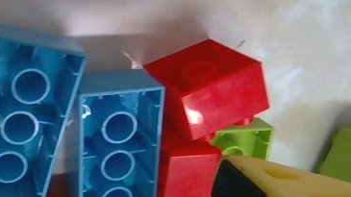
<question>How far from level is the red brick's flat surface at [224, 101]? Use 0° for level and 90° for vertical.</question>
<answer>1 deg.</answer>
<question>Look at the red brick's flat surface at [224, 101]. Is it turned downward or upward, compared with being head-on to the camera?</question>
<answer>Down.</answer>
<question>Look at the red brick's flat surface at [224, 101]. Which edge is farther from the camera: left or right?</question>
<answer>Right.</answer>
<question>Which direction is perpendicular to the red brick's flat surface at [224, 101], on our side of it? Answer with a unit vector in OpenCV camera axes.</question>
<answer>[0.45, 0.38, -0.81]</answer>
